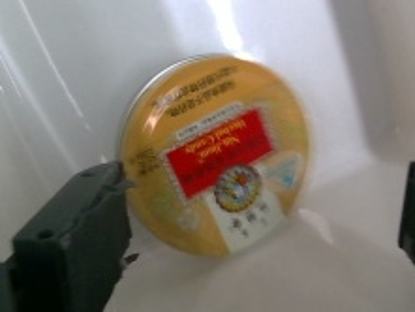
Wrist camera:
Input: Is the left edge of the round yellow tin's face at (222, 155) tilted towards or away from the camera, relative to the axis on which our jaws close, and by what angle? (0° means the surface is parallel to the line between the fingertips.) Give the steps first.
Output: Normal (right, down, forward): [0.20, 0.22, -0.95]
Line between the fingertips: [1.00, 0.00, -0.05]
Result: 15° towards.
